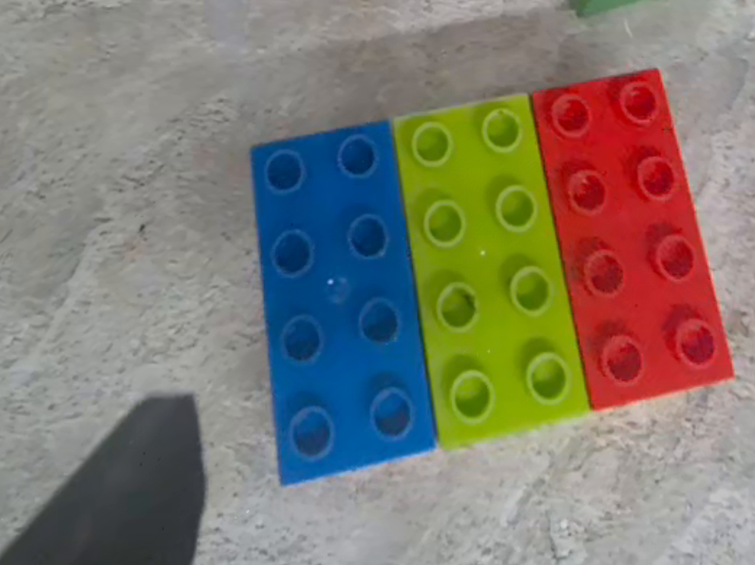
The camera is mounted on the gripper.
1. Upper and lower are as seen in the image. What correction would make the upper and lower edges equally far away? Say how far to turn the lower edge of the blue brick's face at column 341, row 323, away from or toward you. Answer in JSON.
{"turn": "away", "degrees": 1}
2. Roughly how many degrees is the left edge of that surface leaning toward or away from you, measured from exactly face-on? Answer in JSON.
{"direction": "away", "degrees": 4}
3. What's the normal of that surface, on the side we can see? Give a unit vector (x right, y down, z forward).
[-0.04, -0.06, -1.00]
